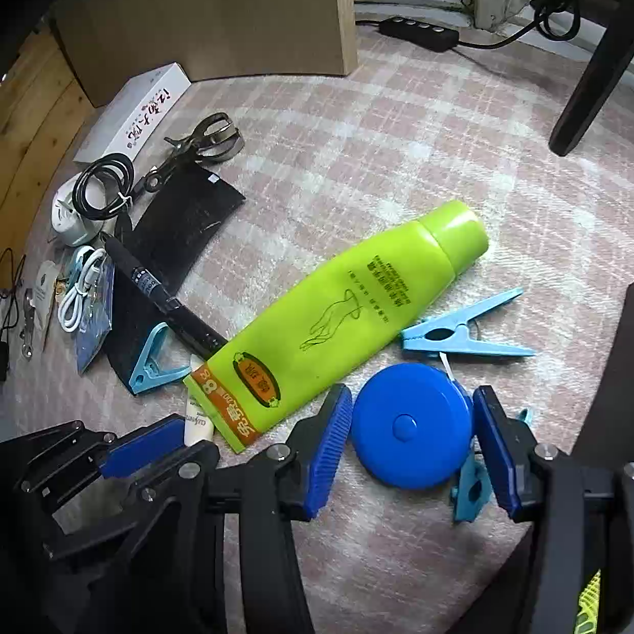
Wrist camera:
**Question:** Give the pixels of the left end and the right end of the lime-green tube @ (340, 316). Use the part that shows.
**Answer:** (211, 422) and (474, 214)

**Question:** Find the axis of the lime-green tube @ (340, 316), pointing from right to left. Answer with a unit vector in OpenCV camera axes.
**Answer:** [-0.76, 0.60, 0.26]

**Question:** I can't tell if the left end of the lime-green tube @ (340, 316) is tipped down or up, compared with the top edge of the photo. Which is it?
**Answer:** Down

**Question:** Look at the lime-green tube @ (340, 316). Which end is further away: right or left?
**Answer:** Left

